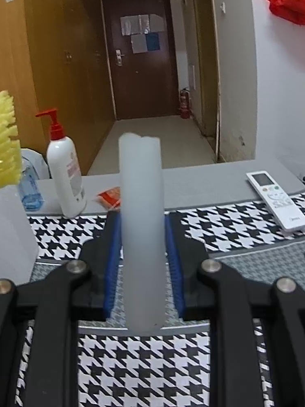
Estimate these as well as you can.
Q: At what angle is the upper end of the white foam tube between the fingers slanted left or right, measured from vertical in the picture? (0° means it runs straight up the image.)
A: 1 deg left
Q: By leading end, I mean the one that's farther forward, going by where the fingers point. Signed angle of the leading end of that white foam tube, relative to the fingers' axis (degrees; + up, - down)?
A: 59
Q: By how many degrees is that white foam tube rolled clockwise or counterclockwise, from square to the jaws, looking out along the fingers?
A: 2 deg counterclockwise
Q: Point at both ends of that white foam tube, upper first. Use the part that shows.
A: (141, 133) and (145, 335)
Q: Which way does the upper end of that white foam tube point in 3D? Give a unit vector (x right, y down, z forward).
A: [-0.03, -1.00, 0.08]
